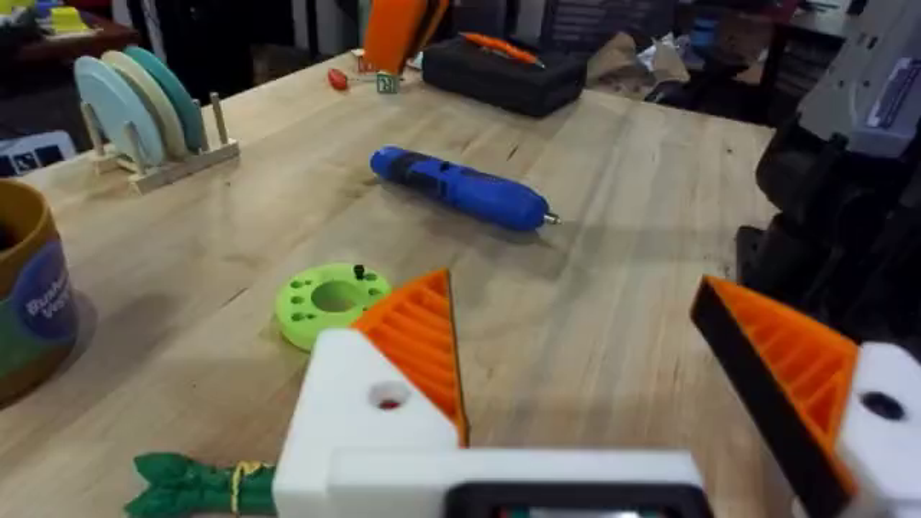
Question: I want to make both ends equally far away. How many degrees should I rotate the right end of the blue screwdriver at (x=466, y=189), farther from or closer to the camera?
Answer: turn it 28° farther from the camera

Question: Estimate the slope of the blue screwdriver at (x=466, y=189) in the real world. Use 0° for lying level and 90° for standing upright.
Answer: 1°

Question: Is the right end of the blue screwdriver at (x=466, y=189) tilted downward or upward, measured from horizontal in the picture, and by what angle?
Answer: 19° down

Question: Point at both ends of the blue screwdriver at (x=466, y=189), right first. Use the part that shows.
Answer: (x=559, y=221) and (x=372, y=155)

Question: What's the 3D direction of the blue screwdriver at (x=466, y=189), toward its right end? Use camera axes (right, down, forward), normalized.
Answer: (0.84, 0.35, -0.41)

